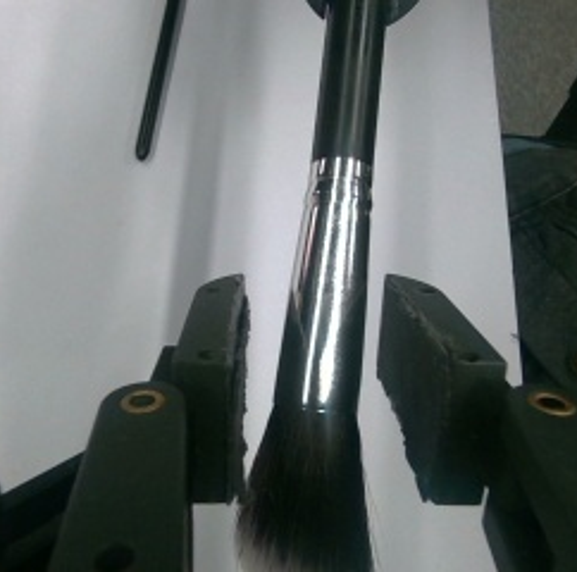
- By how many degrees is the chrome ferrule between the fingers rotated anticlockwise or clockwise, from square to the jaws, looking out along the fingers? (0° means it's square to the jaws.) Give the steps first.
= Ends: upper (x=347, y=159); lower (x=314, y=409)
Axis, lower to upper (right, down, forward): x=0.14, y=-0.97, z=0.19
Fingers: x=-0.03, y=-0.30, z=0.95
Result: clockwise by 10 degrees
